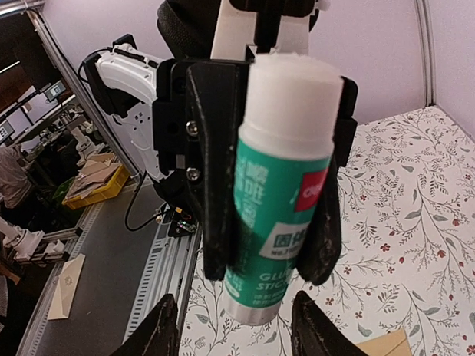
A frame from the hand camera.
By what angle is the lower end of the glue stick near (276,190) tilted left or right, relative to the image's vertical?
10° left

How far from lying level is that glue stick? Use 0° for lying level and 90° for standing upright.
61°

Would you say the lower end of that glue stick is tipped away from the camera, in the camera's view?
yes

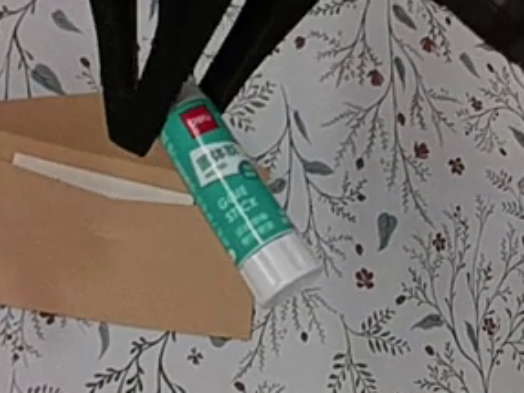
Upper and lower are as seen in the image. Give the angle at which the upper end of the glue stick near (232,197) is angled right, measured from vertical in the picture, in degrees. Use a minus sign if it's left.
-32

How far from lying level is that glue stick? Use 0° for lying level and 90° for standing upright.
21°

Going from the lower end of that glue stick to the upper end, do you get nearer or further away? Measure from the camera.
further away

